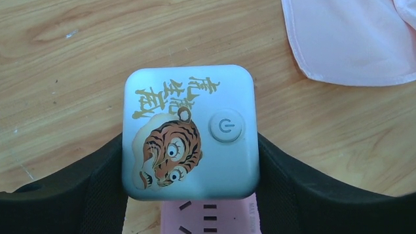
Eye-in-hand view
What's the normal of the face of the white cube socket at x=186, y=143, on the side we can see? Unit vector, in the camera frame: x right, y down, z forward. (-0.02, -0.16, -0.99)
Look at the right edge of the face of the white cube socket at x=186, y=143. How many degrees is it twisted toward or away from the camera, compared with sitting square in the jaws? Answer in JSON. {"direction": "toward", "degrees": 4}
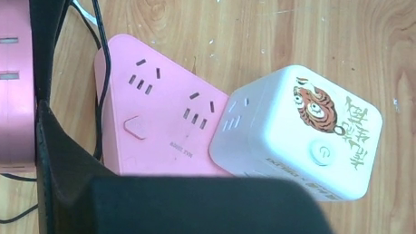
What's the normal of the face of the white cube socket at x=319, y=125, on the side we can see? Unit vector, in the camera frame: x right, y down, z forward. (0.48, -0.22, -0.85)
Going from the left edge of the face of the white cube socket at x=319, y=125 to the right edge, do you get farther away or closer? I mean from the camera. farther away
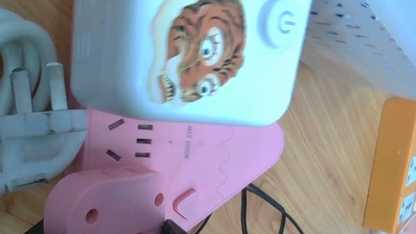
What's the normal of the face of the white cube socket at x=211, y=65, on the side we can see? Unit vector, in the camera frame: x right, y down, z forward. (0.58, 0.15, -0.80)
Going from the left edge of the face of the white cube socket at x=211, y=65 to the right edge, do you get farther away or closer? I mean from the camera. farther away
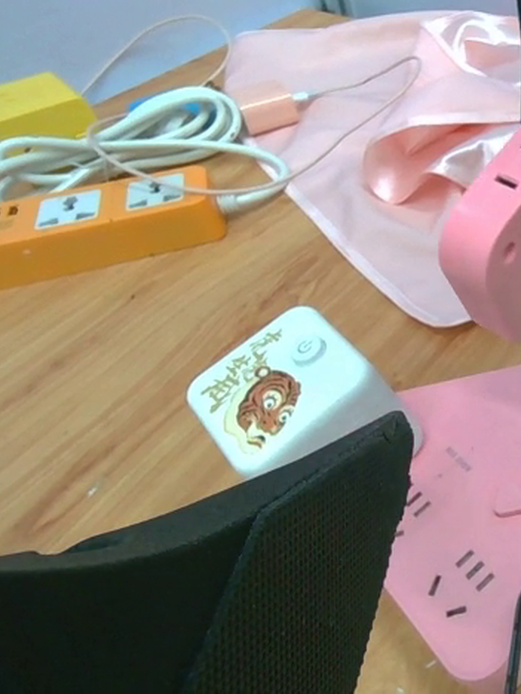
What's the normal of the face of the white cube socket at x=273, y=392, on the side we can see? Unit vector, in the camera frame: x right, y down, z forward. (-0.49, -0.58, -0.65)
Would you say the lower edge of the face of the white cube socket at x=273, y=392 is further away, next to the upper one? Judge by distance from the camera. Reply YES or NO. NO
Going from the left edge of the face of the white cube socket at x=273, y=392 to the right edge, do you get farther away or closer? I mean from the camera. closer
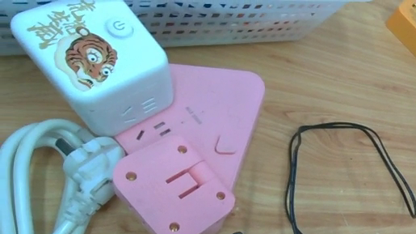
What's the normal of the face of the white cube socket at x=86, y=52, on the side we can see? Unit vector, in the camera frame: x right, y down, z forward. (0.04, -0.39, -0.92)
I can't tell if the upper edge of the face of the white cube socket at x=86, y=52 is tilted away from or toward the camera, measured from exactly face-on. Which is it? away
